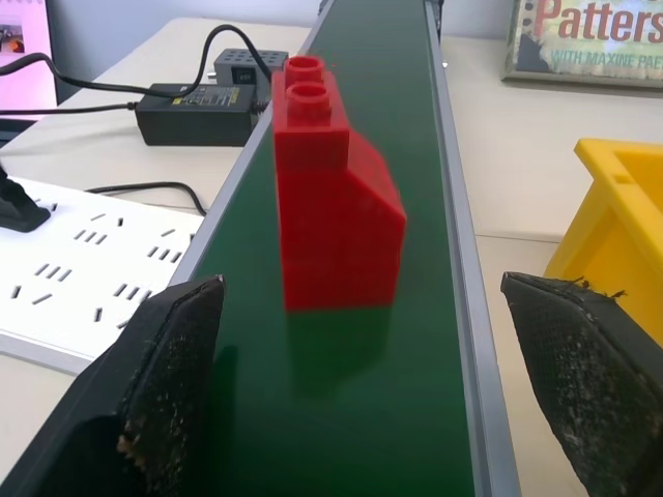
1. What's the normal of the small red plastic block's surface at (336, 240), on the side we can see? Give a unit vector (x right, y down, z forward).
(0.06, 0.61, -0.79)
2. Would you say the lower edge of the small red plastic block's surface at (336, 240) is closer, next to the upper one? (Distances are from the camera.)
no
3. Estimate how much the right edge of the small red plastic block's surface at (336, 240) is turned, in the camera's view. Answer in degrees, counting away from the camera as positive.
5
